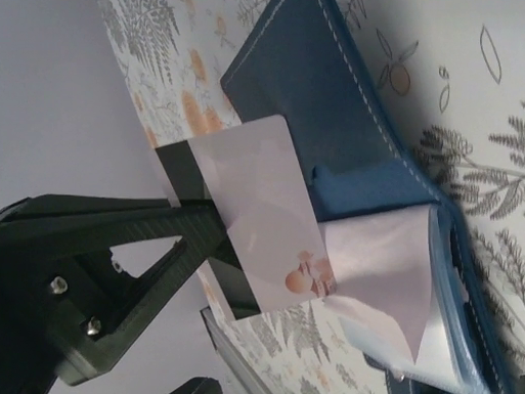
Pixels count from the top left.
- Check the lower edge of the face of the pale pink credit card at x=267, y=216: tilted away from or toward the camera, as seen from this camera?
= Away.
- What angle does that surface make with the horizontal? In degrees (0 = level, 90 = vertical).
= 62°.
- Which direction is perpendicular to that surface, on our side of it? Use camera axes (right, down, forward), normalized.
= x=-0.05, y=0.32, z=-0.95
